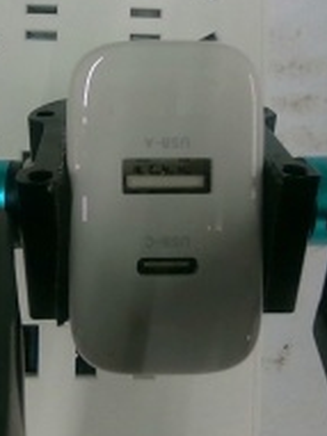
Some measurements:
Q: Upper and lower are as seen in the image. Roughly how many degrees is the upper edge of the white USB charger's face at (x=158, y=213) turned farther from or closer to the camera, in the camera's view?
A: 7 deg closer
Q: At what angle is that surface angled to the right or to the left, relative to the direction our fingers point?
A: 2 deg left
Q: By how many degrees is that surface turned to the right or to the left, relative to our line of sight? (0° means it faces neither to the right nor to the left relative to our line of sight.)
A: 4 deg right
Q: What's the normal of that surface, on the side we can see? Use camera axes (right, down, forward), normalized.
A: (0.08, 0.14, -0.99)
